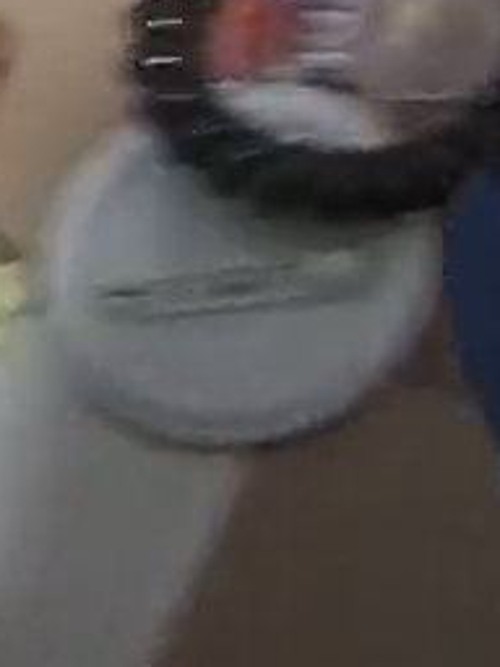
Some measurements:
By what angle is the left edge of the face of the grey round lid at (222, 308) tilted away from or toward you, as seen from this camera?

Away by 13 deg

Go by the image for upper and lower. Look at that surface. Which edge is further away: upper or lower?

Upper

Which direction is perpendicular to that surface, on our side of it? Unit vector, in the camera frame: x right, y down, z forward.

[-0.20, -0.28, -0.94]

